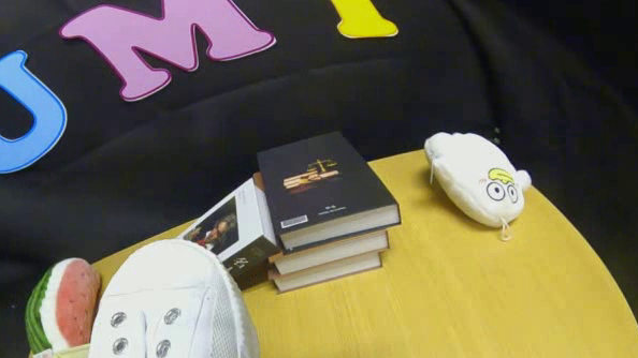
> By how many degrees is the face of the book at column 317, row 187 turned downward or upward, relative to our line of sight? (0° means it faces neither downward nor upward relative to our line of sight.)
57 deg upward.
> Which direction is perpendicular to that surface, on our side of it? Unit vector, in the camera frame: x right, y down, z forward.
[-0.25, -0.83, -0.50]
